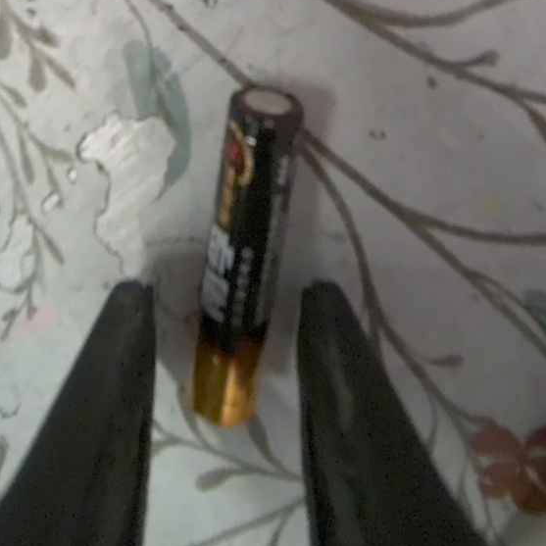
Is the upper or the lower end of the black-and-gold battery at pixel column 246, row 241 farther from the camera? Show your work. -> Ends: upper column 270, row 87; lower column 217, row 424
Axis, lower to upper (right, down, forward): (0.17, -0.81, -0.56)
Result: the lower end
